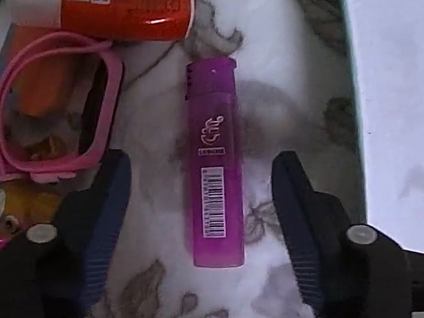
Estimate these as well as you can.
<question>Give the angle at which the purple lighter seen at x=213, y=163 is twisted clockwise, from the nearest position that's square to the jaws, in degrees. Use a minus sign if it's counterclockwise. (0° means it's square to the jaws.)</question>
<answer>-2</answer>
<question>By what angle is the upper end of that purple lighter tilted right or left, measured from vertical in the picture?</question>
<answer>left by 2 degrees</answer>
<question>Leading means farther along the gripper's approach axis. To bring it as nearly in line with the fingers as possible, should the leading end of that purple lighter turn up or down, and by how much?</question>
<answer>turn it down by 57 degrees</answer>
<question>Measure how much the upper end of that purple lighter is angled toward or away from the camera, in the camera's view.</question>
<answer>away by 3 degrees</answer>
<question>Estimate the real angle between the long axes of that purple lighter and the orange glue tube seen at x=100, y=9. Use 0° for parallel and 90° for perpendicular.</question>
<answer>88 degrees</answer>
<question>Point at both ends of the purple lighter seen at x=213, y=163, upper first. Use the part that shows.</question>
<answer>x=209, y=57 and x=215, y=268</answer>
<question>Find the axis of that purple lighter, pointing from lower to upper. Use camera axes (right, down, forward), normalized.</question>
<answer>(-0.03, -1.00, 0.05)</answer>
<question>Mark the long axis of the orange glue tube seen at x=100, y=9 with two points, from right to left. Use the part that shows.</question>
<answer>x=194, y=16 and x=5, y=2</answer>
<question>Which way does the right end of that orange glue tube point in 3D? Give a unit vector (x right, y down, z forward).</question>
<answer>(0.98, 0.02, 0.22)</answer>
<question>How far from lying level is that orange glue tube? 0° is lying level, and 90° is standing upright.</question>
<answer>23 degrees</answer>
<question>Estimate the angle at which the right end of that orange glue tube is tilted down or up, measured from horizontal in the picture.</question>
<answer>down by 4 degrees</answer>
